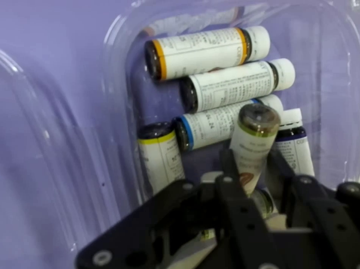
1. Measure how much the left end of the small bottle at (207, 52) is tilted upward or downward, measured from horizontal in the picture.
down by 10 degrees
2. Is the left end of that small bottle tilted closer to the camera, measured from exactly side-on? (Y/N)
Y
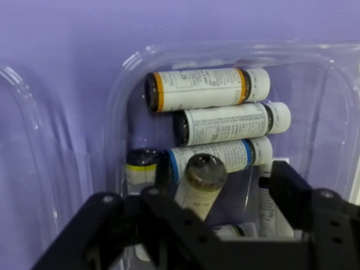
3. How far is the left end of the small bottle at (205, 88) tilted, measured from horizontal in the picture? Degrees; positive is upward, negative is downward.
-4
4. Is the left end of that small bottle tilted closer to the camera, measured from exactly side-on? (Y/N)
Y
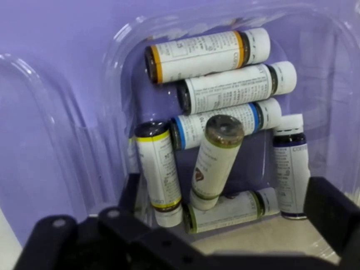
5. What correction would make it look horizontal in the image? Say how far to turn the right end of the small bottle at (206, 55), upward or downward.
turn it down by 11 degrees
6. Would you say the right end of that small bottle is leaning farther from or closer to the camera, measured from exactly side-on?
farther
